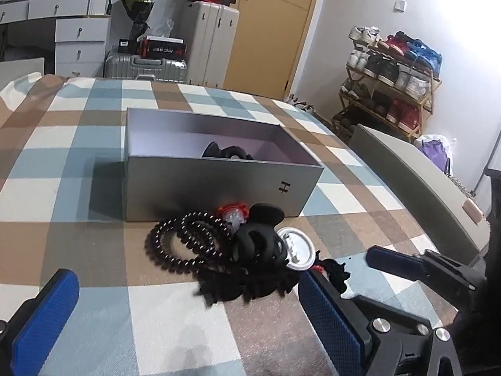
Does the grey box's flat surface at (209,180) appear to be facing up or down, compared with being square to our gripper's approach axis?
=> down
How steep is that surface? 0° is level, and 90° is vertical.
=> 89°
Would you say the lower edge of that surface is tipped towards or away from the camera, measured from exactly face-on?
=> away
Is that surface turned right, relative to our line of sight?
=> yes
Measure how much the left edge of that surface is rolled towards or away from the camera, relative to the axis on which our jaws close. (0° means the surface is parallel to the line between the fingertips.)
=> 12° towards
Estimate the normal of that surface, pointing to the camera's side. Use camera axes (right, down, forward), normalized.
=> [0.38, 0.61, -0.70]
